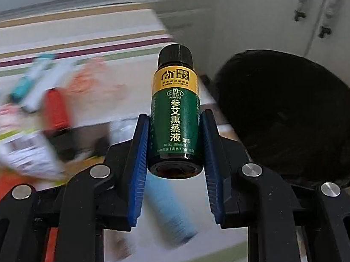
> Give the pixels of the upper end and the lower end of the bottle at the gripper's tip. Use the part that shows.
(176, 44) and (175, 179)
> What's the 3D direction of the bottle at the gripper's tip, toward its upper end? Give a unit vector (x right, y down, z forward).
(0.01, -0.88, 0.47)
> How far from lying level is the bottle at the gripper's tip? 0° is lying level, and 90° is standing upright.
9 degrees.
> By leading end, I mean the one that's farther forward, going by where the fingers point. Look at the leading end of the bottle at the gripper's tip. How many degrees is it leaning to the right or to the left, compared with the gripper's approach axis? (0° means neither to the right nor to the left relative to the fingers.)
Right by 1 degree.
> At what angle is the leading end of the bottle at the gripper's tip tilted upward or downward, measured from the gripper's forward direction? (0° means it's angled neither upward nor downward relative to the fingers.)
Up by 30 degrees.
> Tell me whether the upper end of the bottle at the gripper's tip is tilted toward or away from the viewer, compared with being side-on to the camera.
Away.
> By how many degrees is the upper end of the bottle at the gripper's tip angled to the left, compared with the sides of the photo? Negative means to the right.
-1
